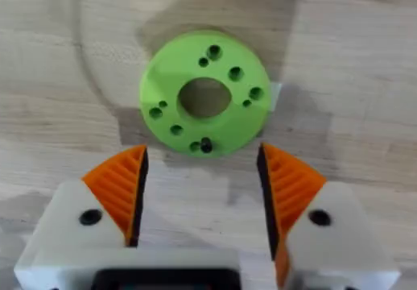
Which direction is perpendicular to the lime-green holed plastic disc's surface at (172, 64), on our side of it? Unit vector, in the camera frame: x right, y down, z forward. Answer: [-0.01, 0.51, -0.86]
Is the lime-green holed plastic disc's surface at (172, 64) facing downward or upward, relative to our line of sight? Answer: Down.
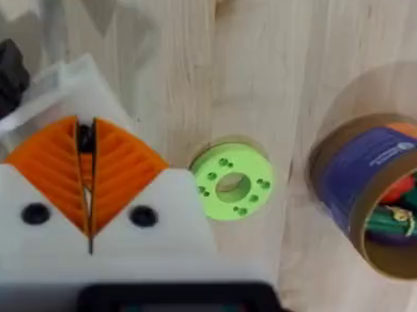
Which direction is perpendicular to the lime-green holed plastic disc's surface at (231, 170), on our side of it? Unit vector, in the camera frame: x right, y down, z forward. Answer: [0.33, 0.46, -0.82]
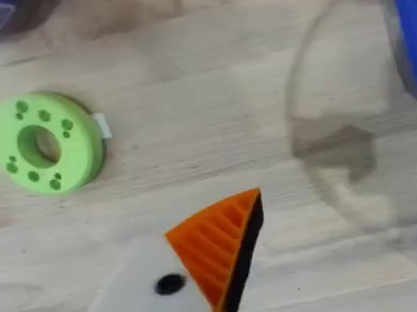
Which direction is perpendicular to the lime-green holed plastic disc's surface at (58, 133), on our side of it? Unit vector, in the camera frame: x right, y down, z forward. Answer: [-0.35, 0.22, -0.91]
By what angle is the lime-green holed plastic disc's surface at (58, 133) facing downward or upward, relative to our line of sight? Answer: 13° down.
